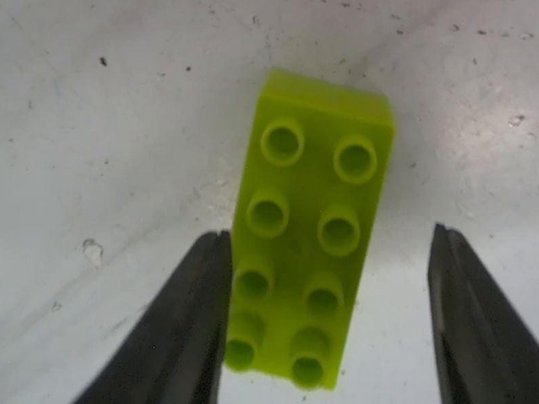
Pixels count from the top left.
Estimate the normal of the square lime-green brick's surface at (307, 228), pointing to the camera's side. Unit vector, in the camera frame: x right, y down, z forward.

[-0.14, 0.42, -0.90]

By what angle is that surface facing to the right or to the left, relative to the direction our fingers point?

1 degree left

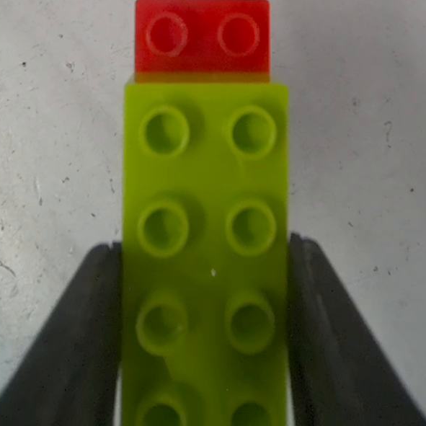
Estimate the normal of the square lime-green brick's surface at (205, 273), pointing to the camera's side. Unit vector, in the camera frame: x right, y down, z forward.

[-0.01, 0.27, -0.96]

